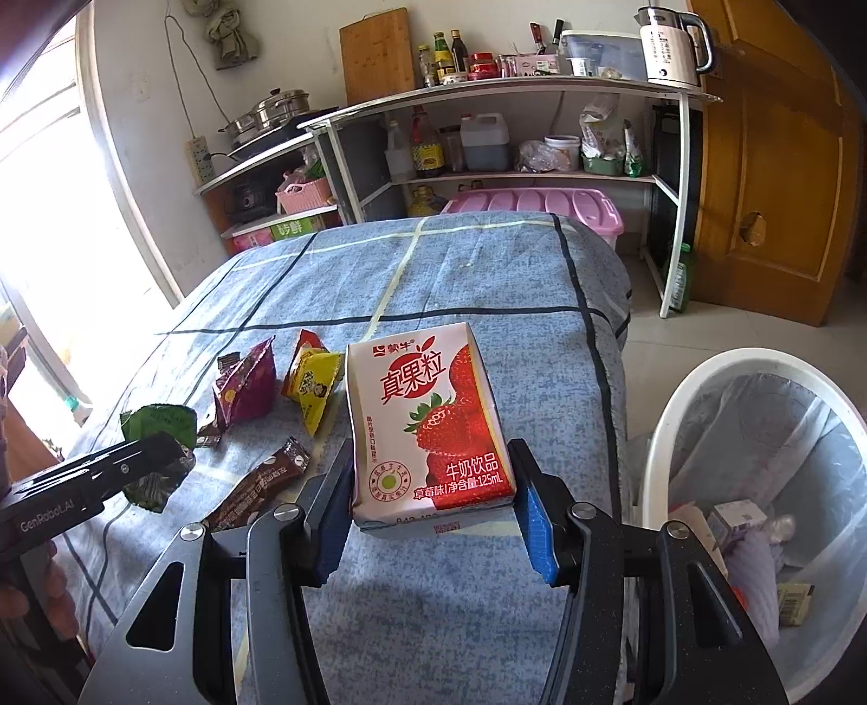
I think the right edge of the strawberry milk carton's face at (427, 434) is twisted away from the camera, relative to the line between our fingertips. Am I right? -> No.
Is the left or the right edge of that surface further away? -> Left.
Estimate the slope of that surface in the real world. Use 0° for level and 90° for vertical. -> 10 degrees.
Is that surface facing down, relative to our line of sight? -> No.
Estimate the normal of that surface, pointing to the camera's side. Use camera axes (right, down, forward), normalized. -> x=-0.17, y=-0.59, z=-0.78
